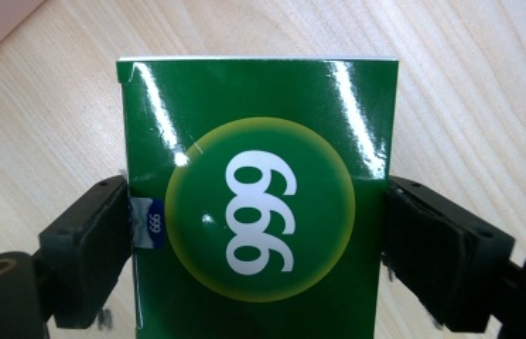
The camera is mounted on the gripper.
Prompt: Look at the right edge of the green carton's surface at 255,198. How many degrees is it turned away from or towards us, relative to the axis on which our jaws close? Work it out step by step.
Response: Normal (right, down, forward): [0.13, 0.15, -0.98]
Line between the fingertips: [0.99, 0.01, 0.13]
Result: 0°

